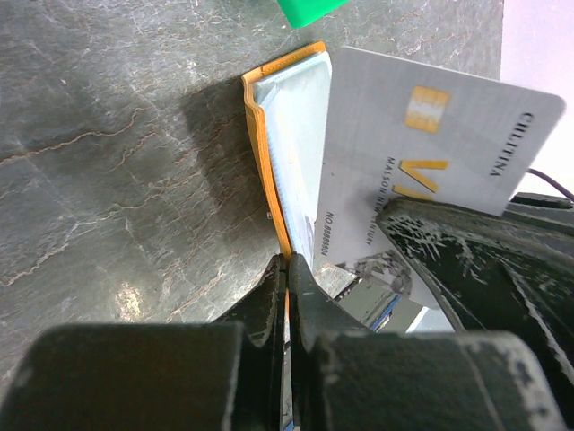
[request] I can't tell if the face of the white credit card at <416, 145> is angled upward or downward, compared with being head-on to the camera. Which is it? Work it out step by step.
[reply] Normal (right, down, forward): (-0.49, 0.58, -0.65)
Result: downward
